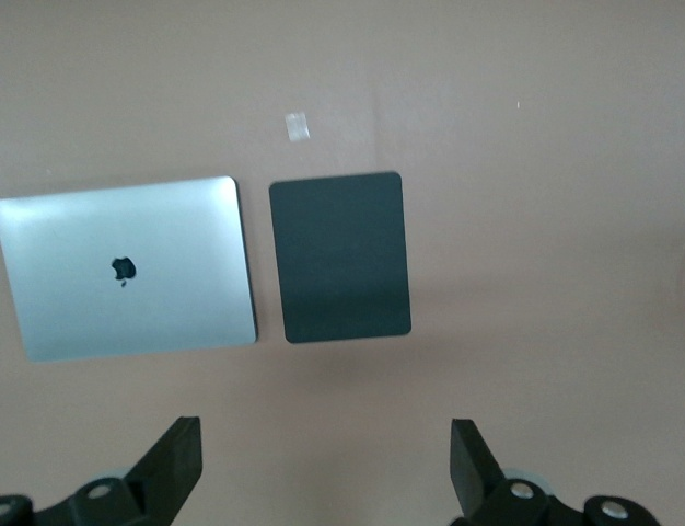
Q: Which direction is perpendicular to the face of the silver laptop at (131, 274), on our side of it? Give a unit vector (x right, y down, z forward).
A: [-0.04, 0.16, -0.99]
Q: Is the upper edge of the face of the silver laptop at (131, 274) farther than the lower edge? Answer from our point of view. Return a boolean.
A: false
